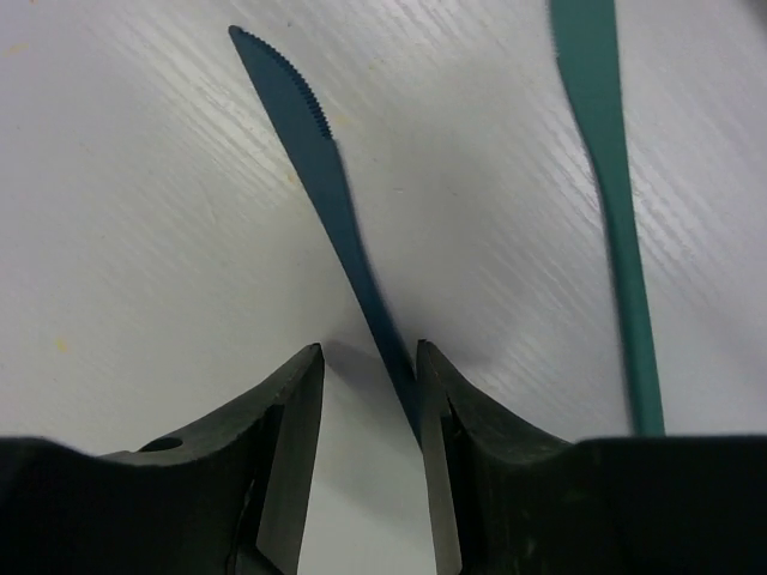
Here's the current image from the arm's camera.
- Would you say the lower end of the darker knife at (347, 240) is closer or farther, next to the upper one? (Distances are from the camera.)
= farther
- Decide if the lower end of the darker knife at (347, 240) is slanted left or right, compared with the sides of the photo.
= right
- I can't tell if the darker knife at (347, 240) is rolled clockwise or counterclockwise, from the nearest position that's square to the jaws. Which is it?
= counterclockwise
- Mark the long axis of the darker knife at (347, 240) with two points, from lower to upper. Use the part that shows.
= (429, 441) and (256, 16)
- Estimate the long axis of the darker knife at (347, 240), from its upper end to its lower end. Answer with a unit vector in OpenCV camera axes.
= [0.35, 0.89, 0.30]
